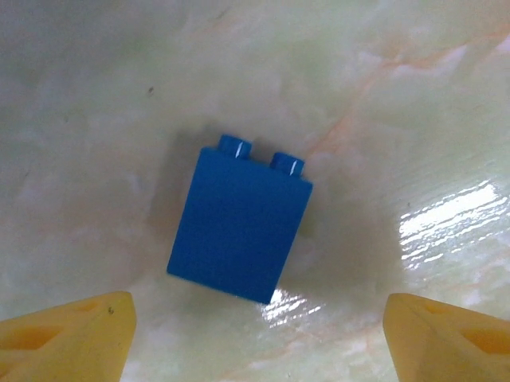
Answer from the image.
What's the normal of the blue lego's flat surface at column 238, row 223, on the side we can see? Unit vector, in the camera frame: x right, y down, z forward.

(-0.05, 0.19, -0.98)

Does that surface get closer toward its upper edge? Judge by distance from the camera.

Yes

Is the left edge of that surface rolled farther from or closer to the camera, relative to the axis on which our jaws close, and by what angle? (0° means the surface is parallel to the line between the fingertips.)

Farther by 2°

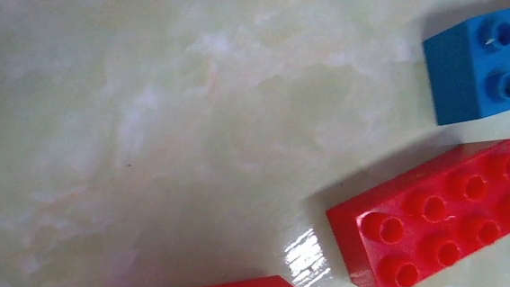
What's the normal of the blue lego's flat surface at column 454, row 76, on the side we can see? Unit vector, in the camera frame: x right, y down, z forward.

(-0.91, 0.24, -0.33)

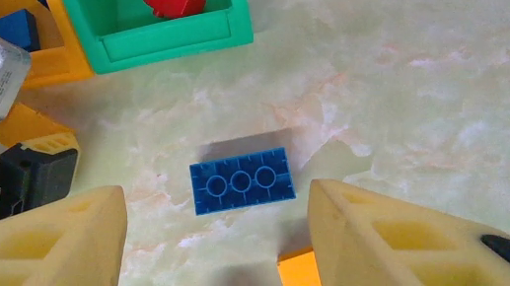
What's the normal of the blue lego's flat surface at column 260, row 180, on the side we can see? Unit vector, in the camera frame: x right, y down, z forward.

(-0.15, -0.14, -0.98)

